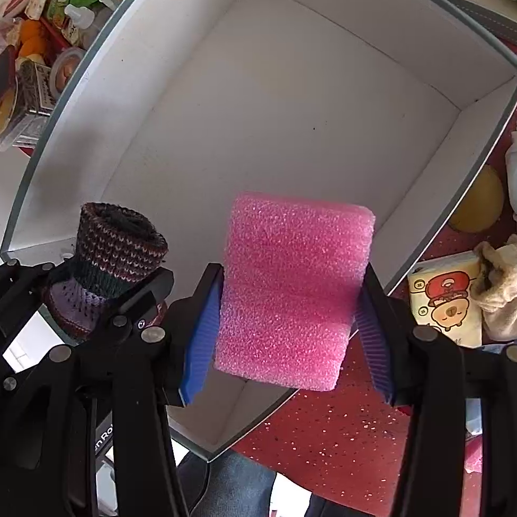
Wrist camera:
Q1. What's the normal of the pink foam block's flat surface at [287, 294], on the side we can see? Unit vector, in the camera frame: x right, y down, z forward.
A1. x=-0.19, y=0.21, z=-0.96

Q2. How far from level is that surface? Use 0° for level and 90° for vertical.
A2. 2°.

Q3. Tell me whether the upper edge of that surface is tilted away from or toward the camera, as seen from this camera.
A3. Toward.

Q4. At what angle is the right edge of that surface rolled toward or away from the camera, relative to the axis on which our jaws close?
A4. 6° toward.

